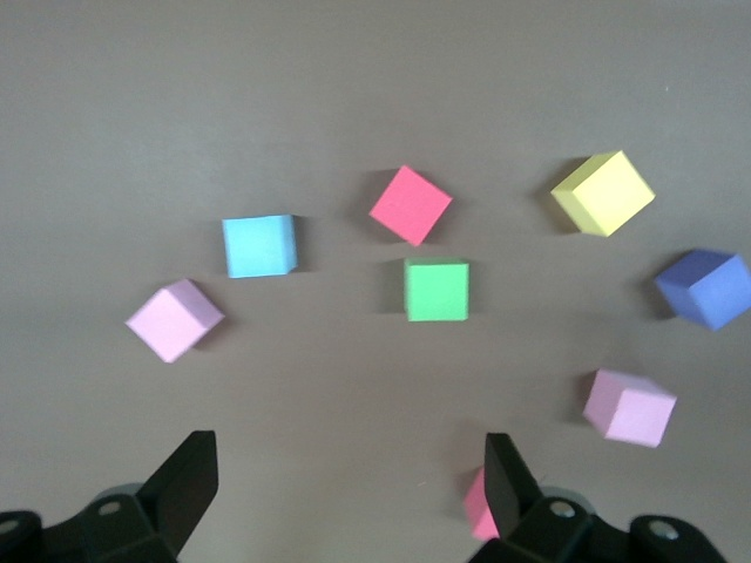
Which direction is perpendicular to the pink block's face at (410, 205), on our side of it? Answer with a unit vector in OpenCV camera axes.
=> x=0.00, y=0.19, z=-0.98
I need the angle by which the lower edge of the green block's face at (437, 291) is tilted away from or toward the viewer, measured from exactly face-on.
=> 12° away from the viewer
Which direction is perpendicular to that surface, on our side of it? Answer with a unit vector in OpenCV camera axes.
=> x=0.01, y=0.18, z=-0.98
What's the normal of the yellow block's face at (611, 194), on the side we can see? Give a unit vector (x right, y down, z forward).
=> x=0.01, y=0.19, z=-0.98
